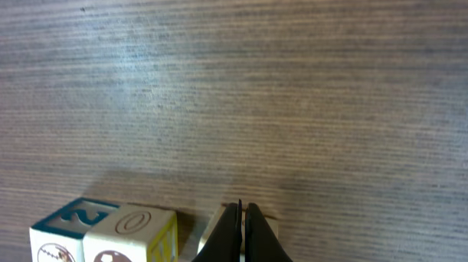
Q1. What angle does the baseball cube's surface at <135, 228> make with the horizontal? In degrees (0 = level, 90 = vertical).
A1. 89°

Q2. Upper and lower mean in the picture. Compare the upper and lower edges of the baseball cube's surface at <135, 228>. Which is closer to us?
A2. the lower edge

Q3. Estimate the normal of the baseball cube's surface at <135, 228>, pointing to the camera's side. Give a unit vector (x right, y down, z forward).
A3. x=0.02, y=-0.98, z=-0.20

